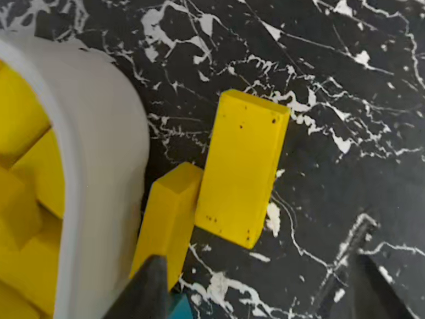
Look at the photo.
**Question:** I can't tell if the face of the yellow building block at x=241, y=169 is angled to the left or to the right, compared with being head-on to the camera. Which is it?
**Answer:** Left

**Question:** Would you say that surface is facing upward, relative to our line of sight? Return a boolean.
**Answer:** False

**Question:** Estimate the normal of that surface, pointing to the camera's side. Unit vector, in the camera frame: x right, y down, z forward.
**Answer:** [-0.38, 0.30, -0.87]

